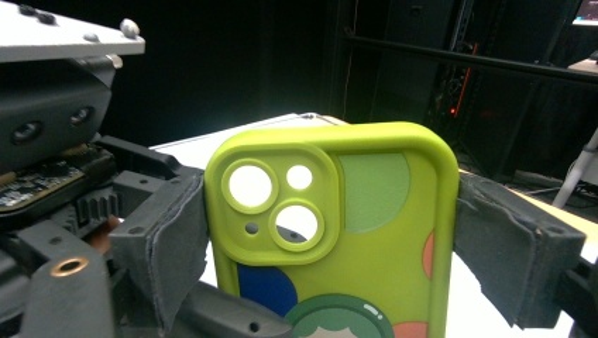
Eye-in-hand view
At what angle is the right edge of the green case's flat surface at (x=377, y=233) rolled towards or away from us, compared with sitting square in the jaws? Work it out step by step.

Normal (right, down, forward): (-0.02, 0.24, -0.97)
Line between the fingertips: (1.00, 0.01, 0.01)
Result: Towards us by 2 degrees

